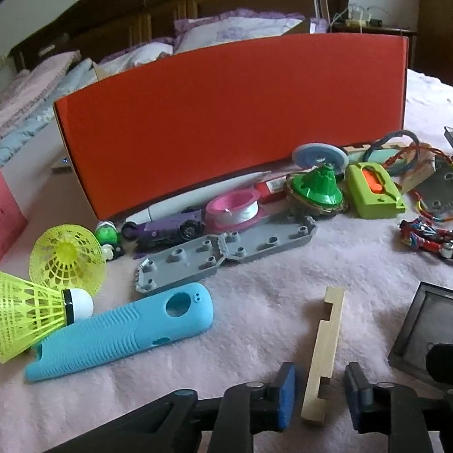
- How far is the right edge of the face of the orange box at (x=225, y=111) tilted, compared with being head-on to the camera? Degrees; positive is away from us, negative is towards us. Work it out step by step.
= Normal (right, down, forward): (0.23, 0.50, -0.83)
Result: 12
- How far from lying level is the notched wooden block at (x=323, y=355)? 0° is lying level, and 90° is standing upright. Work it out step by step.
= Ends: upper (x=340, y=286); lower (x=307, y=423)
Axis, lower to upper (right, down, forward): (0.39, -0.67, 0.63)
Up: (-0.21, -0.78, -0.59)
Result: 3 degrees
